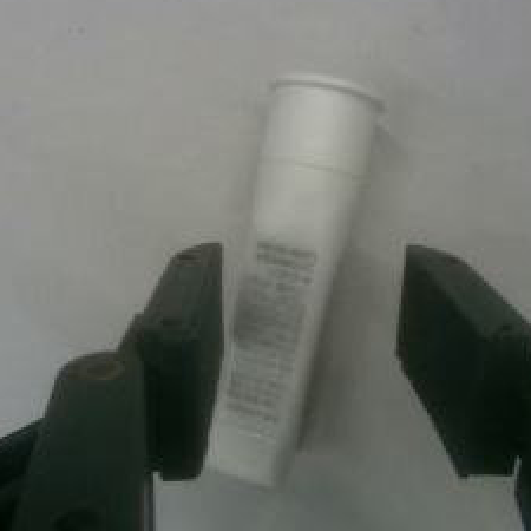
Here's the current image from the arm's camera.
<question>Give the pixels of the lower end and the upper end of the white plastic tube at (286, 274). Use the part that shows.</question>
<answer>(238, 478) and (333, 77)</answer>
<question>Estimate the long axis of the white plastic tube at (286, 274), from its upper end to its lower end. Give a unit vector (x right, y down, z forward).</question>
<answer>x=-0.23, y=0.97, z=0.12</answer>
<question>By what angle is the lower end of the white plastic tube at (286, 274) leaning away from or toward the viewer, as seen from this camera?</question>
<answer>8 degrees away</answer>
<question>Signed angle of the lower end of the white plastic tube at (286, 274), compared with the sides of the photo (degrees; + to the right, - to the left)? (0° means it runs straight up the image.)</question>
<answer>-13</answer>
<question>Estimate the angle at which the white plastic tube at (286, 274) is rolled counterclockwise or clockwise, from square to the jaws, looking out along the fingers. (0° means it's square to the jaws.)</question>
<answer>13 degrees CW</answer>
